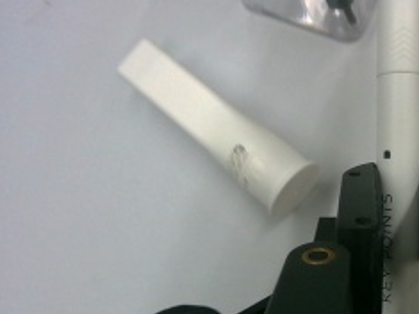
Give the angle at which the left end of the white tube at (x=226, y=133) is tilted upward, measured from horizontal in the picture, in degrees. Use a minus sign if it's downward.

40

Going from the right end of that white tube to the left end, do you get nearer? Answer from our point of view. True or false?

False.

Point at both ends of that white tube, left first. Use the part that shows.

(x=130, y=53) and (x=304, y=198)

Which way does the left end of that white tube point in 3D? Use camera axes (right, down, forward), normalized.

[-0.62, -0.57, 0.54]

